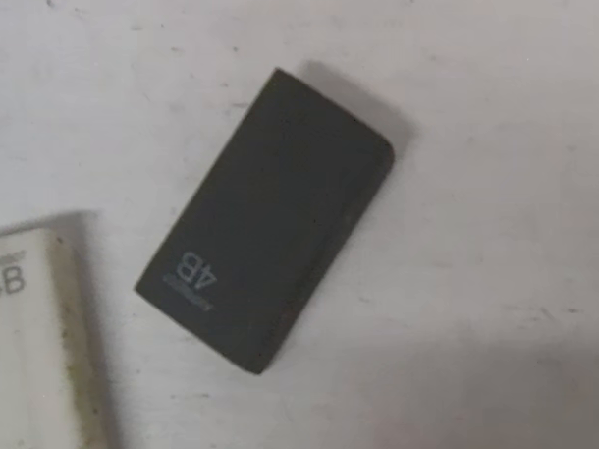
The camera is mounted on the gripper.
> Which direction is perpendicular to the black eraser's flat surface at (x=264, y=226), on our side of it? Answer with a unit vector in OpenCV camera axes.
x=-0.12, y=-0.24, z=-0.96
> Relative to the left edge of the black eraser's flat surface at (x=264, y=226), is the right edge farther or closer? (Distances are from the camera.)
closer
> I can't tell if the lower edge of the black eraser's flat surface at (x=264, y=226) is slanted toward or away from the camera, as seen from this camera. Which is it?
toward
